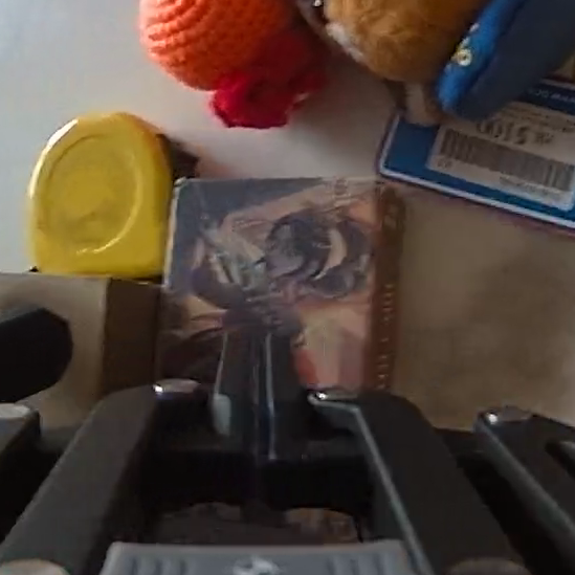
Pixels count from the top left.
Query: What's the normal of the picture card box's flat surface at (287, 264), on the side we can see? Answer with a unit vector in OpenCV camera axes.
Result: [-0.33, -0.13, -0.94]
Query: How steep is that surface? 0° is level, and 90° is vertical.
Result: 5 degrees
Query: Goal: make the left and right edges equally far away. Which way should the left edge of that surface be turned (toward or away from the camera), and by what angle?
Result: turn it 19 degrees toward the camera
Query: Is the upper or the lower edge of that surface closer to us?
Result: lower
